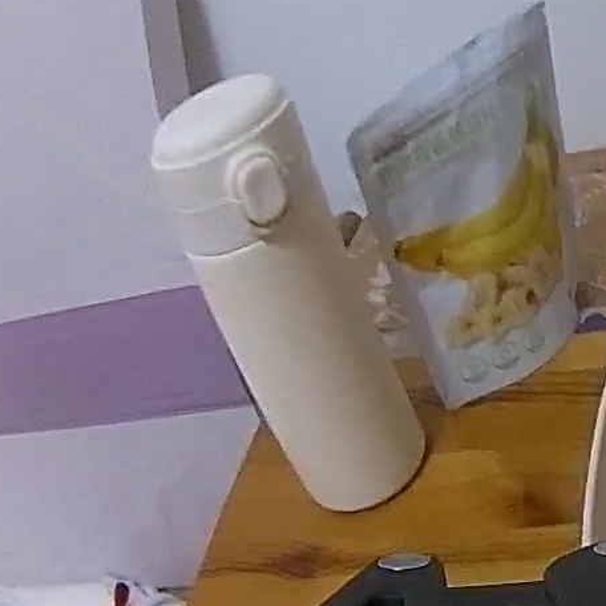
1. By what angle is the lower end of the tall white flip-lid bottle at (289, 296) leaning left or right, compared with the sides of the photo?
23 degrees right.
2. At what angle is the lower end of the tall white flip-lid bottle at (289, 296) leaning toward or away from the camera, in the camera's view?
30 degrees away.
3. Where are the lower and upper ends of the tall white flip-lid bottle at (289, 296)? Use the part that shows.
(386, 498) and (214, 84)
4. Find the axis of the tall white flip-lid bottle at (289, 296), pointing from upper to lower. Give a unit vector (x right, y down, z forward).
x=0.37, y=0.79, z=0.49
